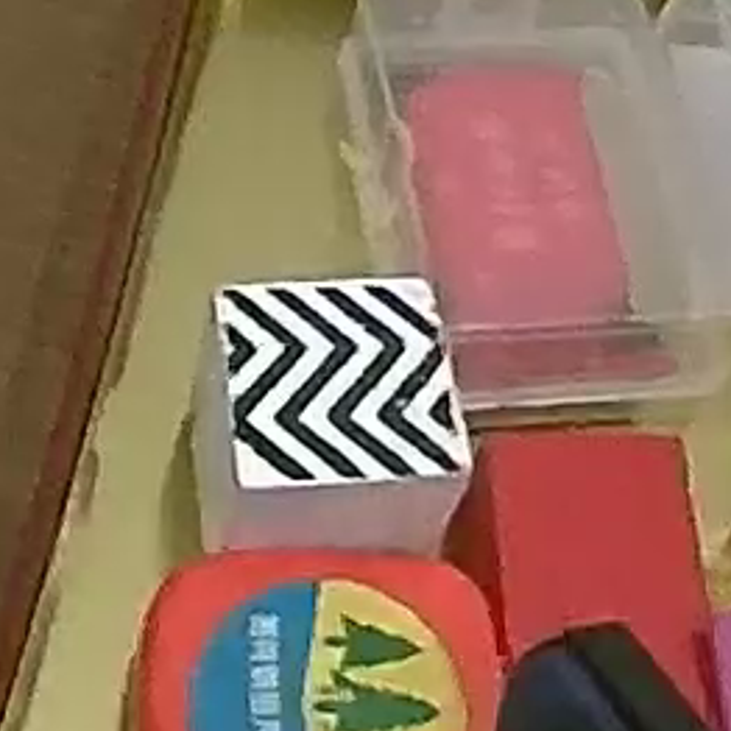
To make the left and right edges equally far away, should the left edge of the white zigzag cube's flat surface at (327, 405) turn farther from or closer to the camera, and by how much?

Turn it farther from the camera by 9 degrees.

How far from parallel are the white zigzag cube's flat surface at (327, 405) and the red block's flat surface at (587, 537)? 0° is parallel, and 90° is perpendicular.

1 degree.

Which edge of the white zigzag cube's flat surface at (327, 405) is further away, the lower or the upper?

Upper.

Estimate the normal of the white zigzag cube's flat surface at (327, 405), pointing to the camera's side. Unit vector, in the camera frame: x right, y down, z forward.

x=0.16, y=-0.51, z=-0.84

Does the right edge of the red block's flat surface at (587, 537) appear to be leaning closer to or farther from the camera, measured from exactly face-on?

Farther.

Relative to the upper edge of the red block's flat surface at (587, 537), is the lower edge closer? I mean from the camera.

Yep.

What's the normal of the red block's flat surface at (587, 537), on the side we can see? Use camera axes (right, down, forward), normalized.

x=0.17, y=-0.50, z=-0.85

